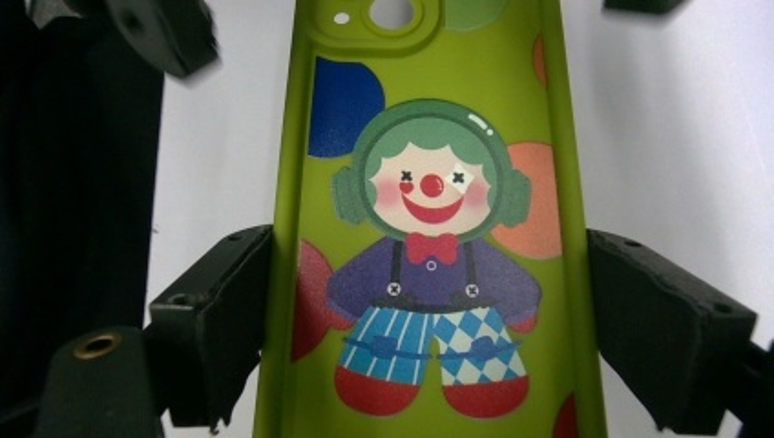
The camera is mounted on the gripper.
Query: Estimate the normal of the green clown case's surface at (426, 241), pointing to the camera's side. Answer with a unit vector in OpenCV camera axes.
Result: [0.01, -0.26, -0.96]
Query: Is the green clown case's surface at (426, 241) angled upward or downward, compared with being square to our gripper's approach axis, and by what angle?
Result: up by 32 degrees
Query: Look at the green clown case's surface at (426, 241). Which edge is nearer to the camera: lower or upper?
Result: lower
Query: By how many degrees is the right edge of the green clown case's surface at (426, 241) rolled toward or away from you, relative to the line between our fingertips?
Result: 0 degrees
